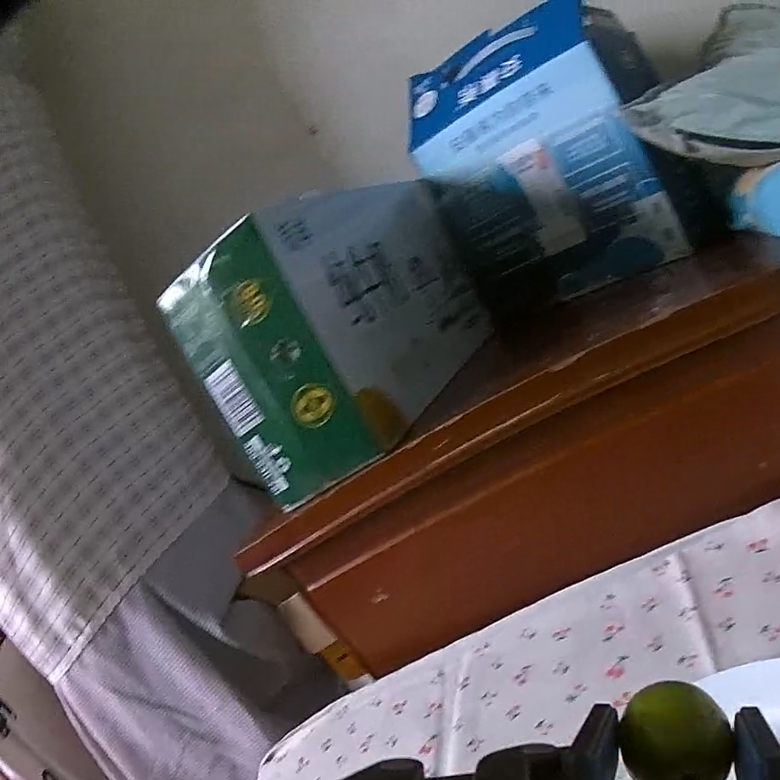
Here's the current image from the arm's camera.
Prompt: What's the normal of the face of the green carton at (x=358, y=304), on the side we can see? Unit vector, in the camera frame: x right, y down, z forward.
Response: [0.76, -0.40, -0.51]

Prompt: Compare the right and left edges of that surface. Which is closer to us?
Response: Left

